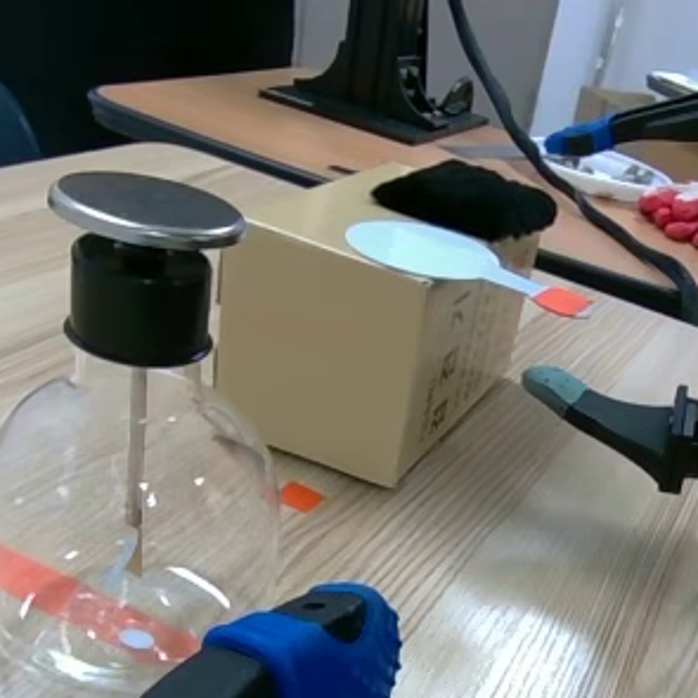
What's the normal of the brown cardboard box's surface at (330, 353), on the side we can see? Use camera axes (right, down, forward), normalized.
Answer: [-0.45, 0.30, -0.84]
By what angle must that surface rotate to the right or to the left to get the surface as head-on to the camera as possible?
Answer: Turn it 29 degrees right.
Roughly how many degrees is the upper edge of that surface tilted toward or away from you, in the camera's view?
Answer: 20 degrees toward.
